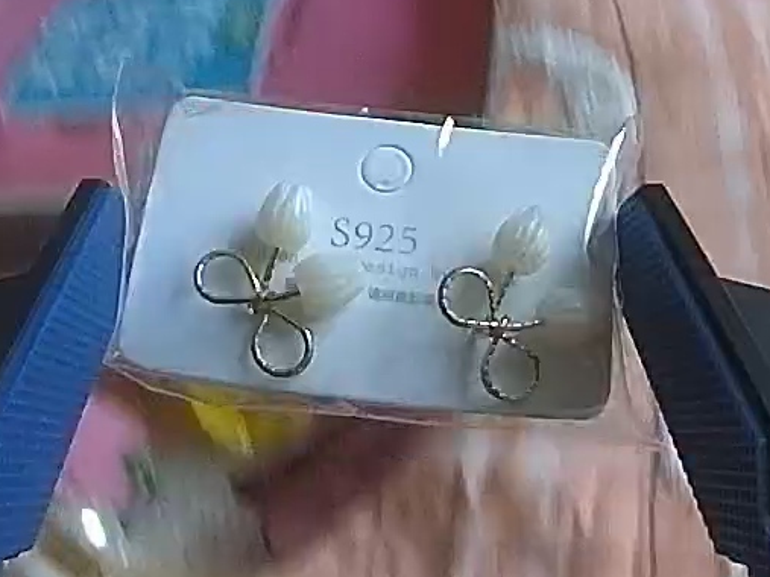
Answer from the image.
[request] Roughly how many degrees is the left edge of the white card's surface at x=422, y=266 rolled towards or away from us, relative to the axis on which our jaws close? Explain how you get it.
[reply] Normal (right, down, forward): x=-0.09, y=-0.08, z=-0.99
Line between the fingertips: x=1.00, y=0.00, z=0.02
Result: 6 deg away
